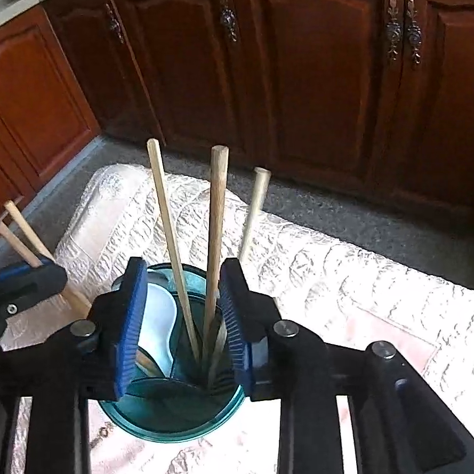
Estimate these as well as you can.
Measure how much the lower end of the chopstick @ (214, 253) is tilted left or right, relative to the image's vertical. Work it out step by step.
Ends: lower (205, 361); upper (220, 145)
Result: 4 deg left
